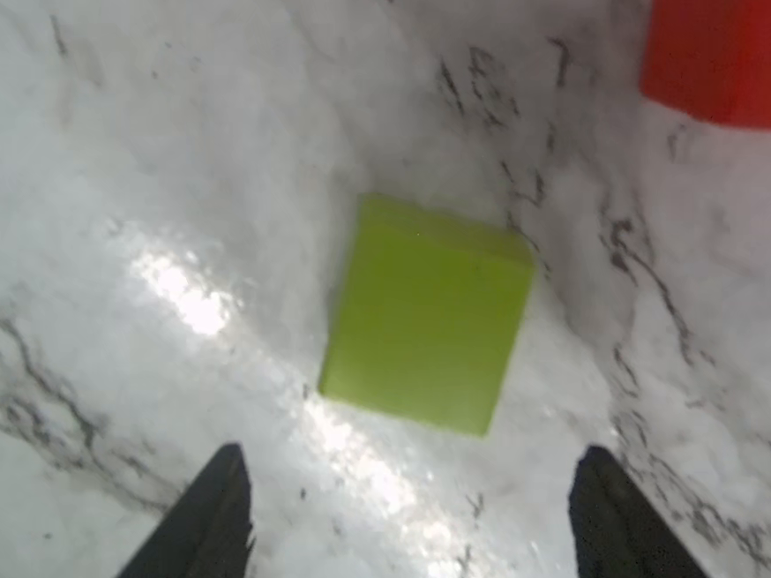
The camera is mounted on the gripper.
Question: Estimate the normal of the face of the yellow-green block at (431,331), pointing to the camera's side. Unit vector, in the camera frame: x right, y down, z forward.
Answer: (-0.03, 0.42, -0.91)

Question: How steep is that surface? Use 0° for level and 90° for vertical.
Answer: 1 deg

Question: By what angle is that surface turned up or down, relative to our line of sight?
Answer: 28 deg down

